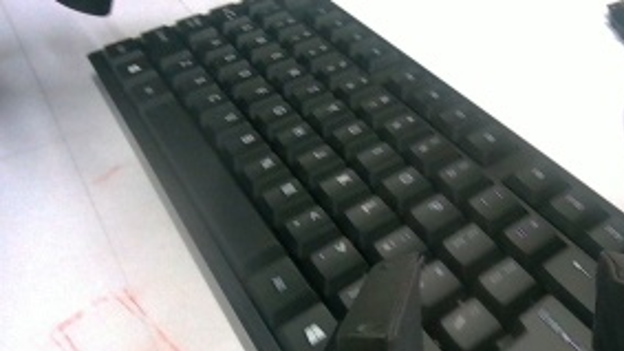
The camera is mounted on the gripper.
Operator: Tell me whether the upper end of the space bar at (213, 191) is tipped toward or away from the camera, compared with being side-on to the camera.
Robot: Away from the camera.
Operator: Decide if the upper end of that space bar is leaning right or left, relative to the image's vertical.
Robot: Left.
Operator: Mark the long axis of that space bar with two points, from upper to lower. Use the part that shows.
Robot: (157, 104) and (262, 269)
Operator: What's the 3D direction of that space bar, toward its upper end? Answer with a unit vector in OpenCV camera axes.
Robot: (-0.42, -0.52, 0.75)
